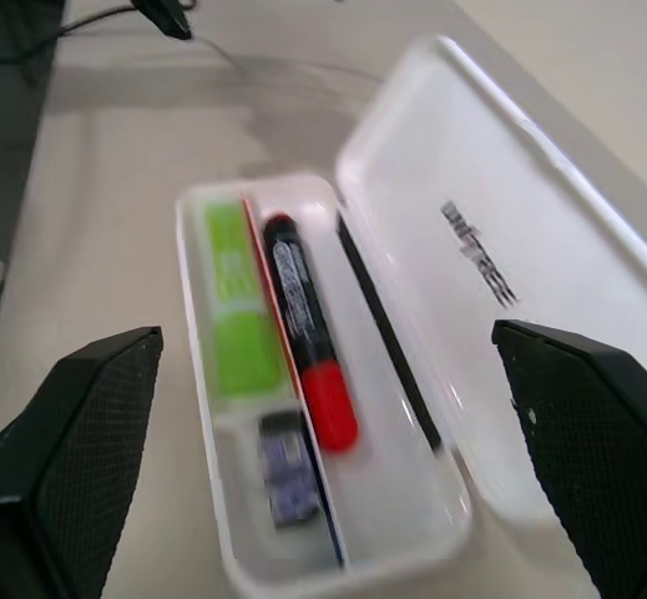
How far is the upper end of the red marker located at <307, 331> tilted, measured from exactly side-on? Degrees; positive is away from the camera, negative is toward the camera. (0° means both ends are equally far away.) 31
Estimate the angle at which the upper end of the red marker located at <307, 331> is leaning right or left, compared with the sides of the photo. Left by 17 deg
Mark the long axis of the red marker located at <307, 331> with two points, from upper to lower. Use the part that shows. <273, 216> and <343, 451>
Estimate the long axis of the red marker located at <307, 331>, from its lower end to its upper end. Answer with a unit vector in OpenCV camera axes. (-0.27, -0.81, 0.53)
